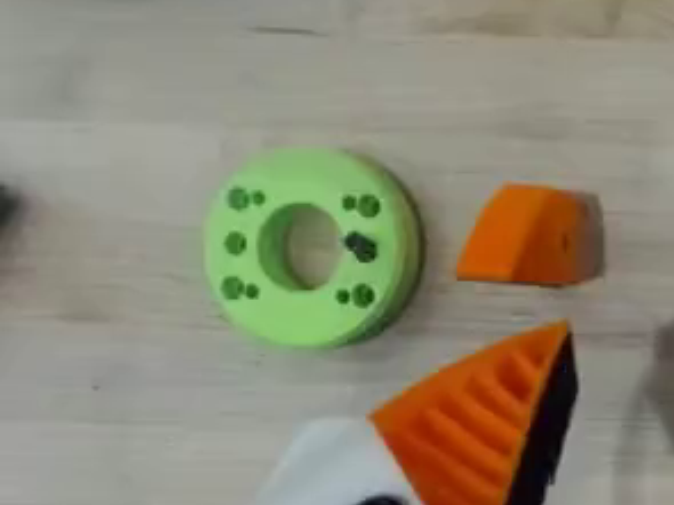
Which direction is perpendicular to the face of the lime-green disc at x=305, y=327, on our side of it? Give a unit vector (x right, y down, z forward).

[-0.47, -0.05, -0.88]

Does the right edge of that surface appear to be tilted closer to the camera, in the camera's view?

yep

